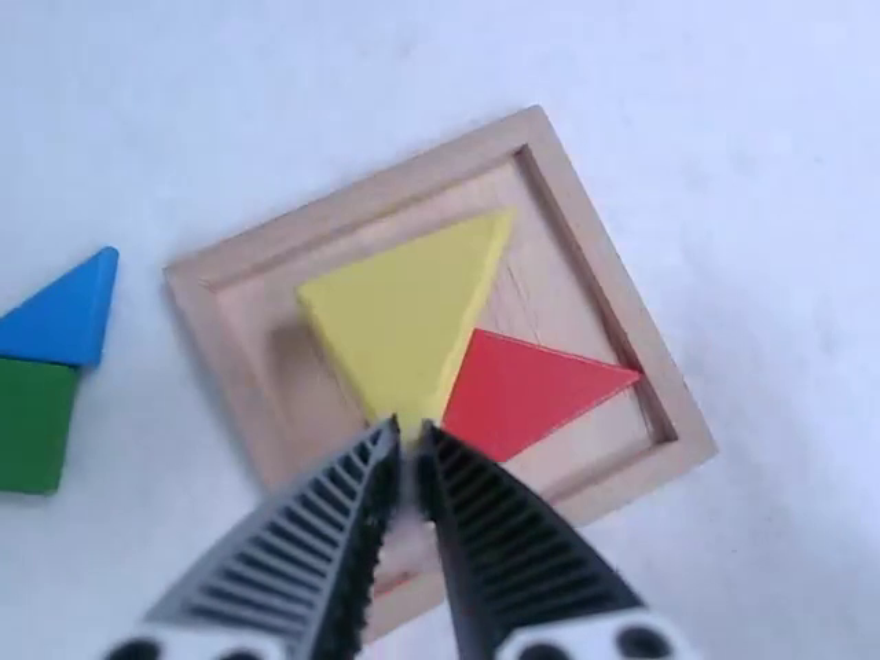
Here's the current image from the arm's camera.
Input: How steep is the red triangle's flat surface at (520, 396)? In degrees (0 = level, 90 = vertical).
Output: 3 deg
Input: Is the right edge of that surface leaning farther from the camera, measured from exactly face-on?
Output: yes
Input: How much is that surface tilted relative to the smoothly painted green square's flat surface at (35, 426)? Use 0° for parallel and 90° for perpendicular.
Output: 3 deg
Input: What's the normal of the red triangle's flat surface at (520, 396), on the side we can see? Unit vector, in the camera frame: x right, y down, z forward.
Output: x=0.10, y=-0.14, z=-0.98
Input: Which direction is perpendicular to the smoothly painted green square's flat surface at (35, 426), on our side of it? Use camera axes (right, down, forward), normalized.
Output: x=0.09, y=-0.08, z=-0.99
